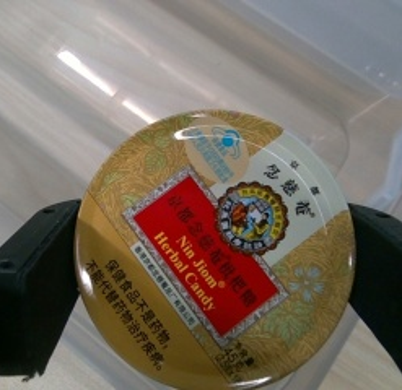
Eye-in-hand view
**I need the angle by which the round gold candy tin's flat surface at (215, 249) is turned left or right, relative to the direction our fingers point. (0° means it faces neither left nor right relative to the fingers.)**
Left by 1°.

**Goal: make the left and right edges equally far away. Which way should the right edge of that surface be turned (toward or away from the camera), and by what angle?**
Turn it toward the camera by 6°.

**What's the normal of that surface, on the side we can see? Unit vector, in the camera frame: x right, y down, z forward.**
x=0.06, y=-0.11, z=-0.99

